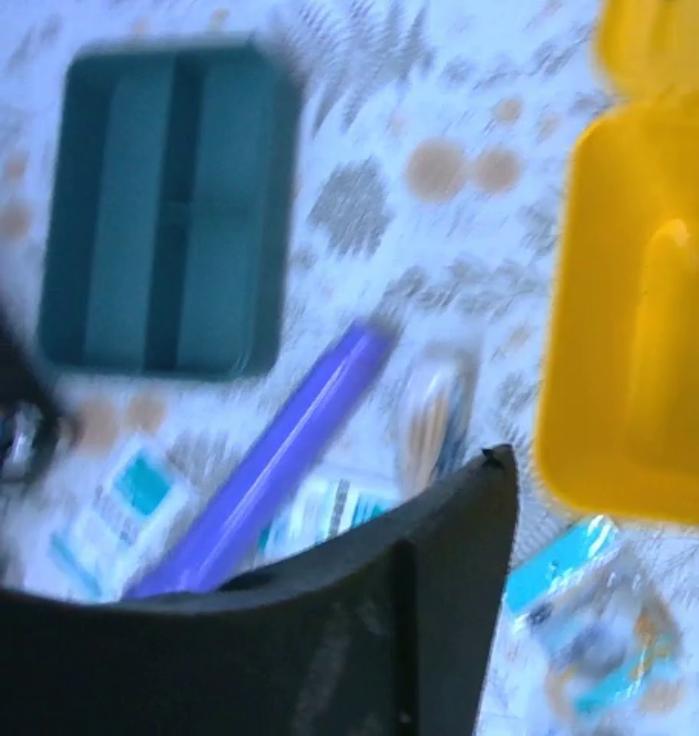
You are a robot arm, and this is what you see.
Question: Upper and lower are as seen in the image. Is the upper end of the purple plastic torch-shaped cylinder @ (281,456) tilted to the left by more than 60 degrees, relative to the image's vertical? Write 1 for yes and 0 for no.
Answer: 0

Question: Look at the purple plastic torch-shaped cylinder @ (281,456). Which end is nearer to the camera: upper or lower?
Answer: upper

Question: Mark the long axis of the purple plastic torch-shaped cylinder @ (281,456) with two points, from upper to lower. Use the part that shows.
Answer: (380,324) and (164,614)

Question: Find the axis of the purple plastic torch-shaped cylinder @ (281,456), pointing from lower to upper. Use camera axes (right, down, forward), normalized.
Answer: x=0.55, y=-0.80, z=-0.24

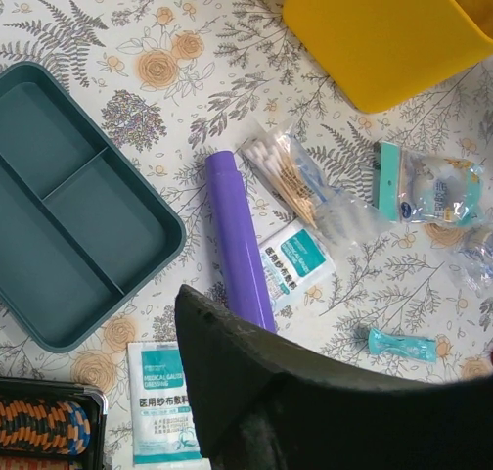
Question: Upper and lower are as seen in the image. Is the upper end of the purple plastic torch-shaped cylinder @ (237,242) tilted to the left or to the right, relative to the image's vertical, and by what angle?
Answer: 12 degrees left

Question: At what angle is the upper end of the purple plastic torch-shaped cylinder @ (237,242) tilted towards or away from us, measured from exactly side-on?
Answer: 7 degrees away

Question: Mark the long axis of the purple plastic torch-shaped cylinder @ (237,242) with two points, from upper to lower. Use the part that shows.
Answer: (218,152) and (256,334)

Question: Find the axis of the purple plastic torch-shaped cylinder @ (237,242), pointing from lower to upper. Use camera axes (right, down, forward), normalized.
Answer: x=-0.19, y=-0.97, z=0.12

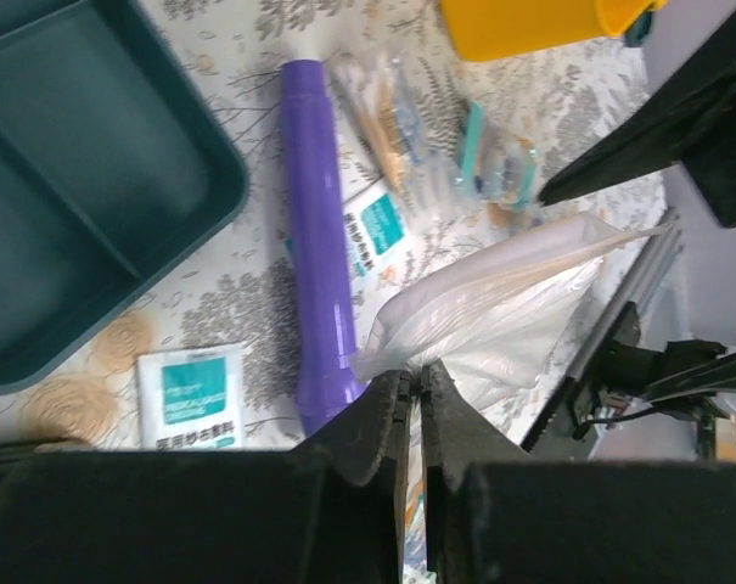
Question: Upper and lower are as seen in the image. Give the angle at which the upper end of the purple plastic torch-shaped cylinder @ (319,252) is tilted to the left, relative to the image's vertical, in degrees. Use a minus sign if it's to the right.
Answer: 5

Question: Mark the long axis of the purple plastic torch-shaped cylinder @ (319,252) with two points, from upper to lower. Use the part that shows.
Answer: (303,60) and (334,432)

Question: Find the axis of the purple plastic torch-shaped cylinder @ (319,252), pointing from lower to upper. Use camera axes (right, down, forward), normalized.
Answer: x=-0.07, y=-0.99, z=-0.10

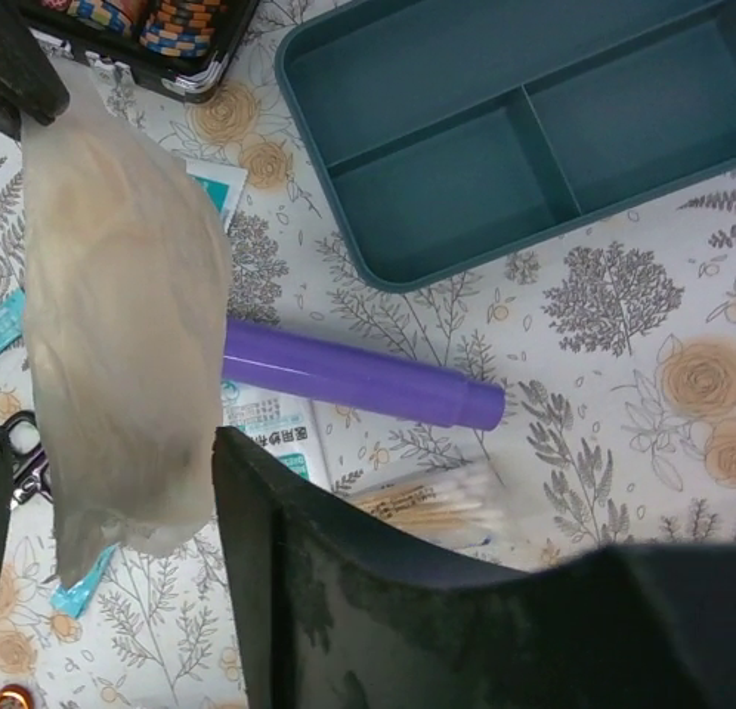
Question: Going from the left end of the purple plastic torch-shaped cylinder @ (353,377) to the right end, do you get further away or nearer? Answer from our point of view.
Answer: further away

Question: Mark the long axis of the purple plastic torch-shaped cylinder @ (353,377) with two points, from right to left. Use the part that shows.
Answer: (503,412) and (222,347)

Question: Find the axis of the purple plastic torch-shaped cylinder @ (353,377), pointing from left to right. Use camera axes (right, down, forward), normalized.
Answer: x=0.95, y=0.23, z=0.19

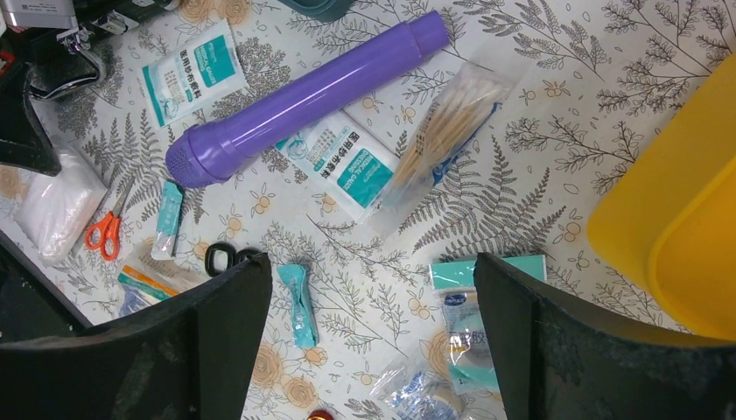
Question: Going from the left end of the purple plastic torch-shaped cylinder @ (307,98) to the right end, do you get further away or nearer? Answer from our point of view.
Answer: nearer

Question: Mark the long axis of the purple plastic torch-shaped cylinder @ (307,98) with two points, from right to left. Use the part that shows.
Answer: (443,25) and (171,174)

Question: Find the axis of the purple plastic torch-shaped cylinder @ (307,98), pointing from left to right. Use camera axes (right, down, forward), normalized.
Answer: x=0.89, y=-0.40, z=-0.24

